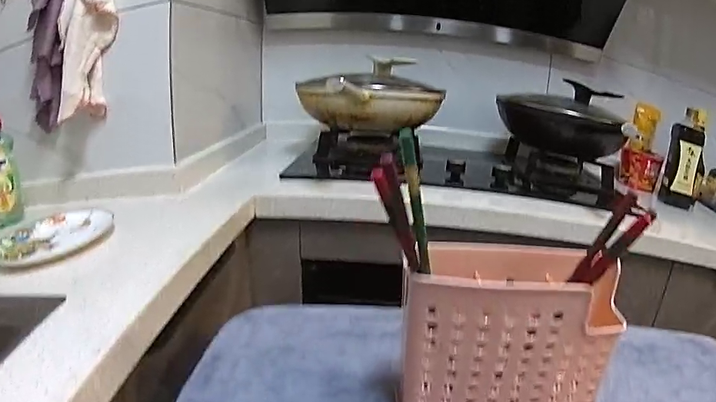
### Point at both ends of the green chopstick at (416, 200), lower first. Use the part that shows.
(425, 273) and (405, 128)

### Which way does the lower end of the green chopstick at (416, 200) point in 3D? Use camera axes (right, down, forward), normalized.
x=0.19, y=0.88, z=0.43

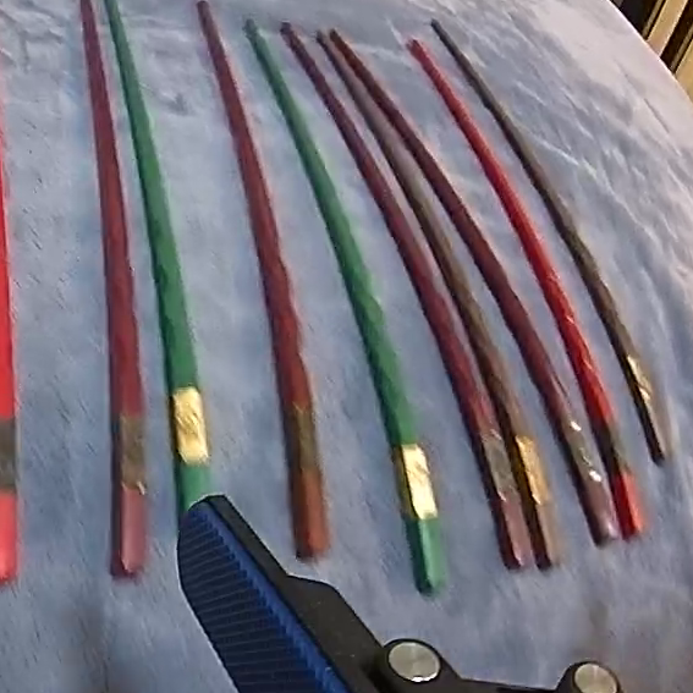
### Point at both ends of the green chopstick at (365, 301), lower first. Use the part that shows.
(433, 594) and (248, 23)

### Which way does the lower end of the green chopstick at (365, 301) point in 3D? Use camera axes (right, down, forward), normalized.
x=0.26, y=0.83, z=-0.49

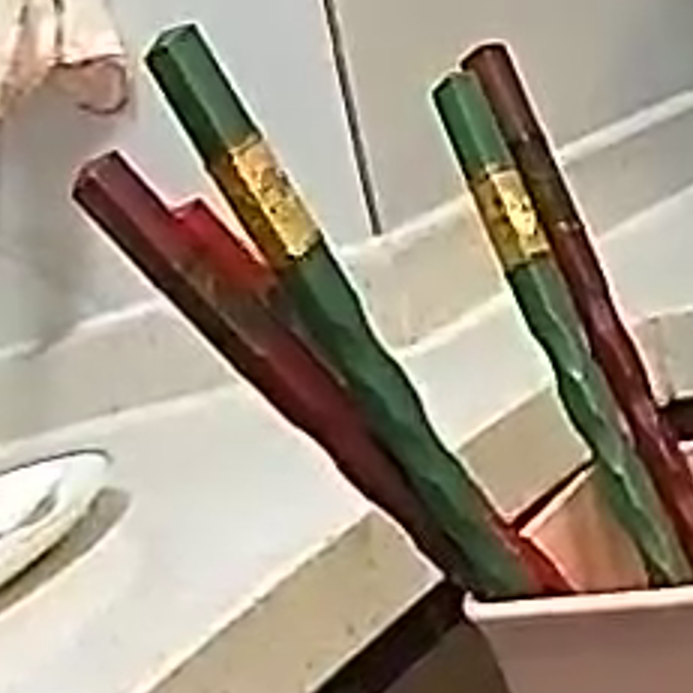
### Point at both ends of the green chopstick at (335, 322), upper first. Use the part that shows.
(163, 32) and (522, 610)

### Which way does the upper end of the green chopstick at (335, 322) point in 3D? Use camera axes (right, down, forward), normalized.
x=-0.55, y=-0.81, z=-0.18

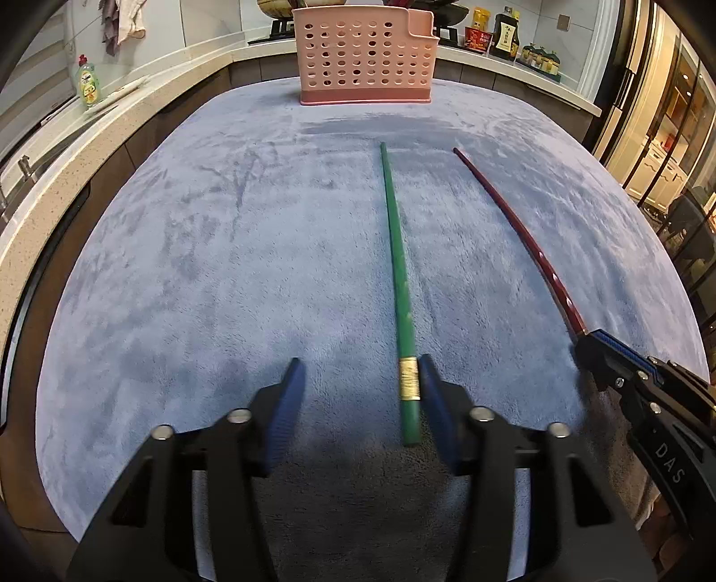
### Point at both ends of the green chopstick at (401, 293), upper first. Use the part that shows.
(383, 142) and (410, 445)

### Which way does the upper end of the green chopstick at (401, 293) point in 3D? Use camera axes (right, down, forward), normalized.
x=0.01, y=-0.84, z=0.55

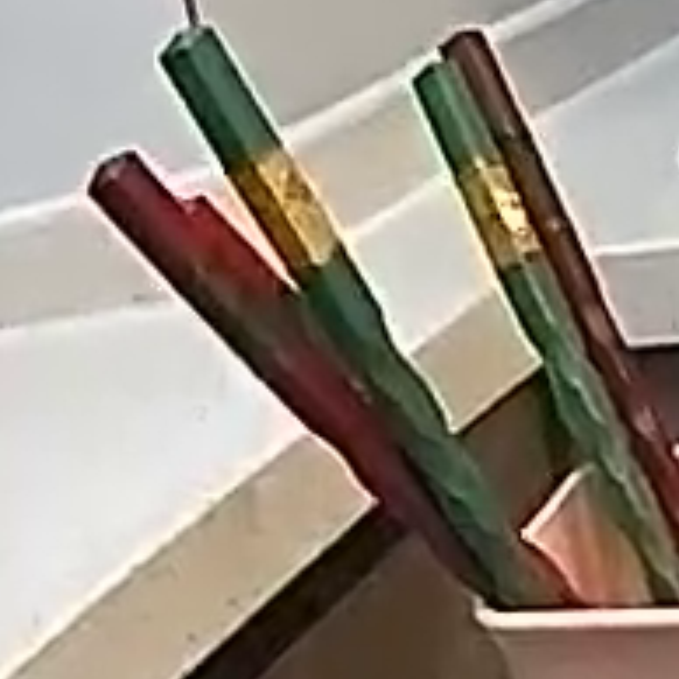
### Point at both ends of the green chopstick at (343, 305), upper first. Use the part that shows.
(179, 34) and (514, 575)

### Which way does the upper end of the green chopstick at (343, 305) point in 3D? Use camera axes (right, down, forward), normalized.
x=-0.53, y=-0.81, z=-0.24

